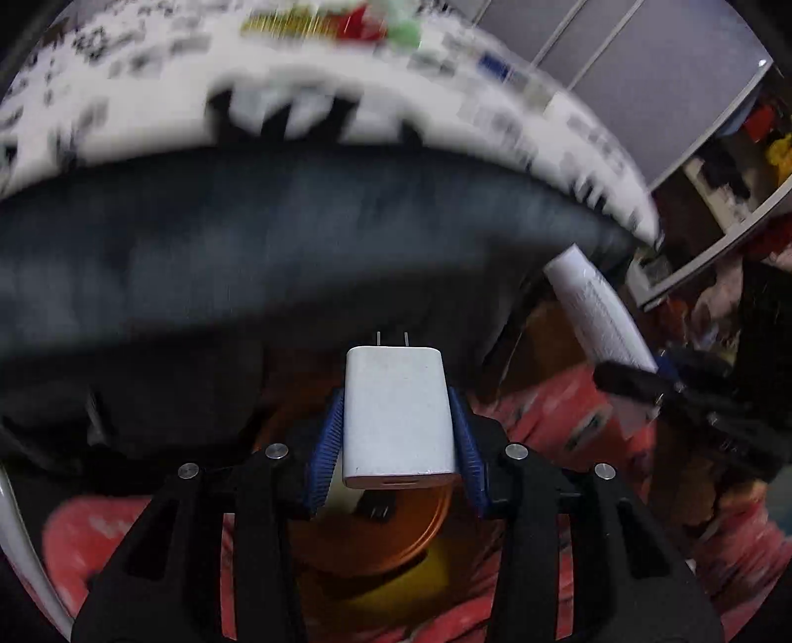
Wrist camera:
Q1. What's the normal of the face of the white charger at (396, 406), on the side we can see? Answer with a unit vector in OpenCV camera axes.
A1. (0.13, -0.62, -0.77)

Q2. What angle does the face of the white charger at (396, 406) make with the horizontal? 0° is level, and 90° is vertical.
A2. 19 deg.

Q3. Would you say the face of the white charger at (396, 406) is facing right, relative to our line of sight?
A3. Yes.

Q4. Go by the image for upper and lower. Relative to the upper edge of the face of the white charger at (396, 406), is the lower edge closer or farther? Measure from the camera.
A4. Closer.

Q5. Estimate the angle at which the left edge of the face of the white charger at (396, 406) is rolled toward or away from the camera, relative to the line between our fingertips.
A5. Toward by 7 deg.

